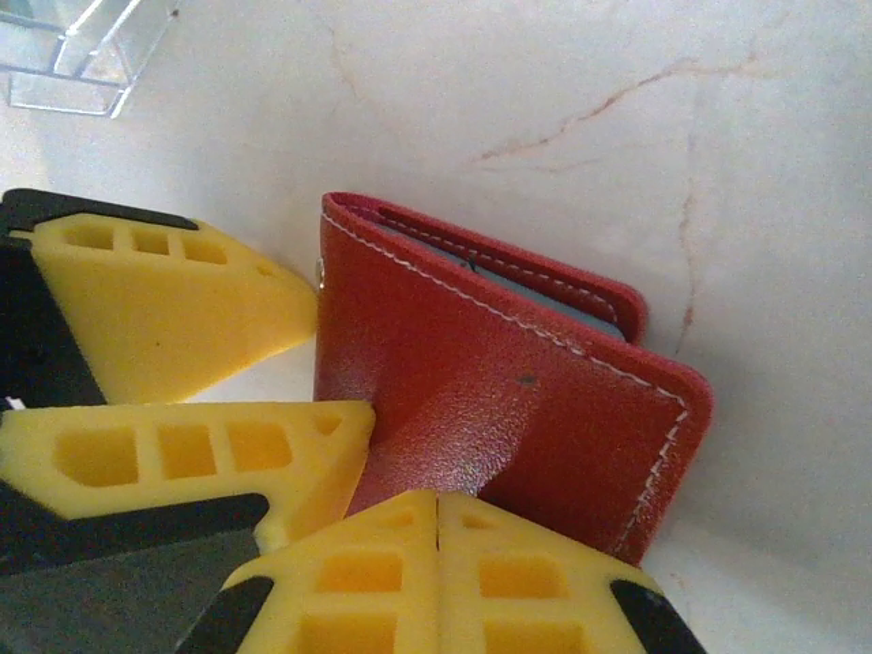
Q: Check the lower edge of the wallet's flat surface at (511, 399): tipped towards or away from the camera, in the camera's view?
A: away
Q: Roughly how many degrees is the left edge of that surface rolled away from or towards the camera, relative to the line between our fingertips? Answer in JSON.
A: {"direction": "away", "degrees": 42}
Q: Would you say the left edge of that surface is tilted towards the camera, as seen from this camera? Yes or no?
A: no
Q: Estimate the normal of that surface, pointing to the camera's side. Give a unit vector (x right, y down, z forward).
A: [-0.67, 0.25, -0.70]
